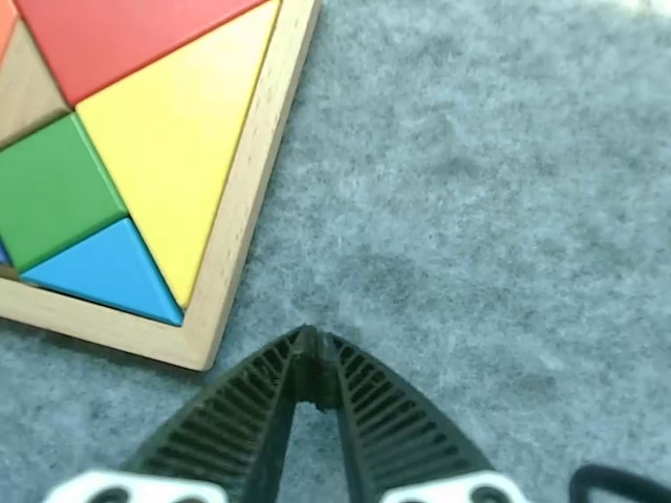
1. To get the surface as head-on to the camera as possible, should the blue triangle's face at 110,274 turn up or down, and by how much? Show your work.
Normal (right, down, forward): [-0.03, -0.10, -0.99]
Result: Turn it 4 degrees down.
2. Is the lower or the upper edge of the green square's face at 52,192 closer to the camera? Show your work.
Normal (right, down, forward): [-0.03, -0.13, -0.99]
Result: Lower.
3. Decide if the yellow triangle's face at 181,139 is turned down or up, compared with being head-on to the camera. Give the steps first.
Normal (right, down, forward): [-0.01, -0.13, -0.99]
Result: Up.
